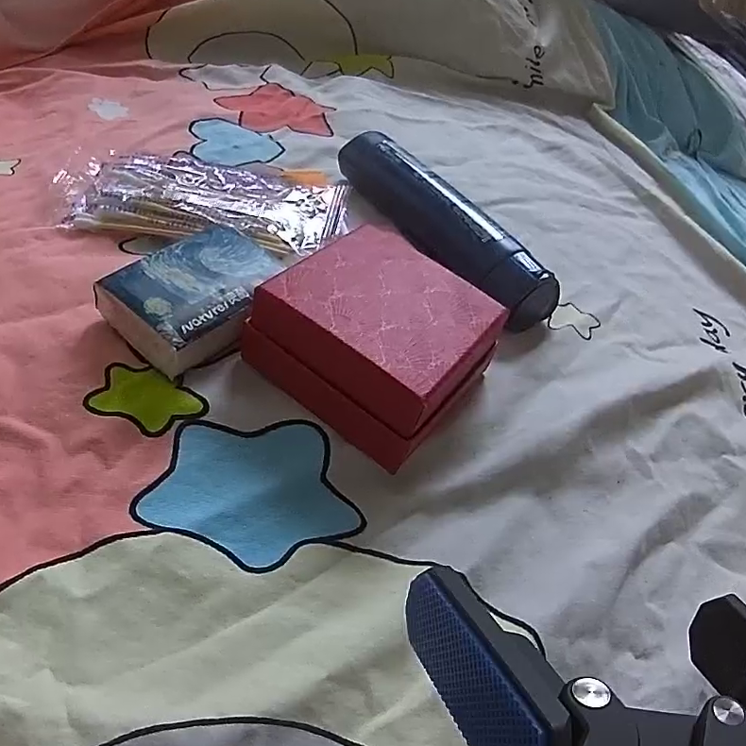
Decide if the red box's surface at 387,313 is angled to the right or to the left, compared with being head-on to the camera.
right
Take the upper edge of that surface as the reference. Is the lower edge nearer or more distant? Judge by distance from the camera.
nearer
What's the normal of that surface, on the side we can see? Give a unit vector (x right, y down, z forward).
(0.25, -0.67, -0.69)
